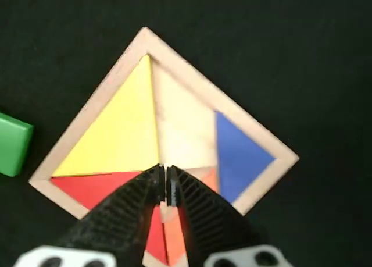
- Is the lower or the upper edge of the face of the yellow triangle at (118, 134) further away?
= the lower edge
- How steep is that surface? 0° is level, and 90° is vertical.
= 3°
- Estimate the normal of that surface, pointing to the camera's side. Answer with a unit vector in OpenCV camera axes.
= [-0.03, 0.16, -0.99]
